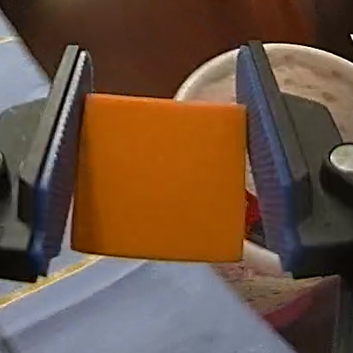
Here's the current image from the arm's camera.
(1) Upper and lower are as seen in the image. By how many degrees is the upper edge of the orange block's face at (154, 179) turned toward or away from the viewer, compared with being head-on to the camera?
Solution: Away from the viewer by 4°.
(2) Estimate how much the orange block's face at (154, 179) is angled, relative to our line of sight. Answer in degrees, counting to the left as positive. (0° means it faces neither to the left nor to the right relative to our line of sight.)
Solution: -1
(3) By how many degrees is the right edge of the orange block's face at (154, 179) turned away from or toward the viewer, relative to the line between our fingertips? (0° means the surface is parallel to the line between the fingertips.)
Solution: Away from the viewer by 1°.
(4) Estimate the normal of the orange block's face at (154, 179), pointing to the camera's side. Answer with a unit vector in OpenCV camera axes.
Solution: [0.05, -0.07, -1.00]
